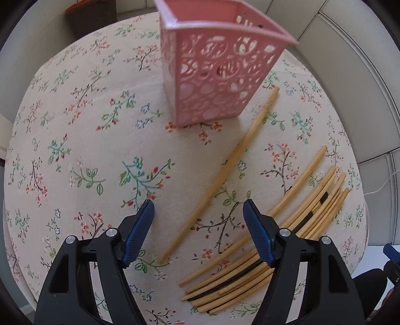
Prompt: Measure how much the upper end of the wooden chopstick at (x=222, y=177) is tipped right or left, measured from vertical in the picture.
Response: right by 34 degrees

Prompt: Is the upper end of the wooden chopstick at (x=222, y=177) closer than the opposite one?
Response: no

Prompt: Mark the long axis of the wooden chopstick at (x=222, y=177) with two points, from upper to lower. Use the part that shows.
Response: (x=277, y=86) and (x=159, y=262)

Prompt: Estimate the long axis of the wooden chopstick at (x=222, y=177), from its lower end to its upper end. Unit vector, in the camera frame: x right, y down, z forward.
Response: x=0.57, y=-0.77, z=0.27

